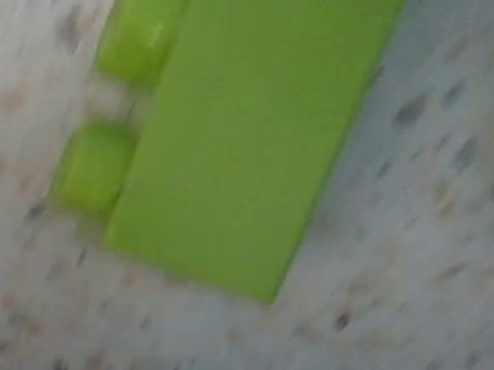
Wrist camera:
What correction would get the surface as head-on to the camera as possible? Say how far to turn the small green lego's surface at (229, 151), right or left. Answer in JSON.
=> {"turn": "left", "degrees": 15}
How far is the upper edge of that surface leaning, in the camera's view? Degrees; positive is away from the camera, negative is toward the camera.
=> 3
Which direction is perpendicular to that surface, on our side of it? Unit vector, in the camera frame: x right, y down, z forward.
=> (0.28, -0.01, -0.96)
